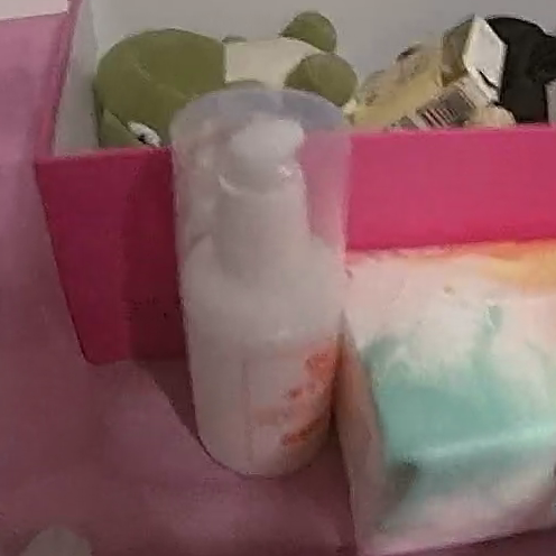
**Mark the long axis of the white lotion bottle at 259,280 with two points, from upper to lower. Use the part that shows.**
255,84 and 263,477

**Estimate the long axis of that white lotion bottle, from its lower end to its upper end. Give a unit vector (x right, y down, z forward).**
[0.00, -0.88, -0.47]

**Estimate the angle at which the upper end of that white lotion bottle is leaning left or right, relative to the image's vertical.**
1° left

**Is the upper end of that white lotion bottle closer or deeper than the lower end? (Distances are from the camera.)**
closer

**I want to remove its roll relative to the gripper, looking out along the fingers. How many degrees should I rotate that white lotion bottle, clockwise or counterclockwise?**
turn it 1° clockwise

